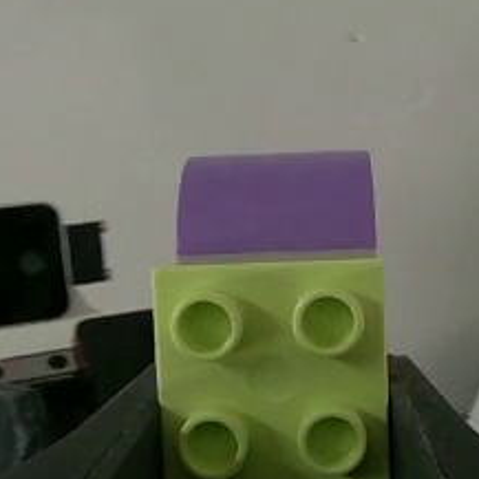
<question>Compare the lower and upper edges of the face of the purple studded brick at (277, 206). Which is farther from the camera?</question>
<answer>the upper edge</answer>
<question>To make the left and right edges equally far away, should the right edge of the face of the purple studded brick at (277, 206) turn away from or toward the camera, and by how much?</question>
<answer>turn it 6° away from the camera</answer>
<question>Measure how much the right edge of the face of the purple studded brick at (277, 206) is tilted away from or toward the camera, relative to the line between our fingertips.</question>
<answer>2° toward the camera</answer>
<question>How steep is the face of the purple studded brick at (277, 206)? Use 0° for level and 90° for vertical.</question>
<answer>71°</answer>
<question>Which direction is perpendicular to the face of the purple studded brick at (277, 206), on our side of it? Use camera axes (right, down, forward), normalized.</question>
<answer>x=-0.12, y=-0.55, z=-0.82</answer>
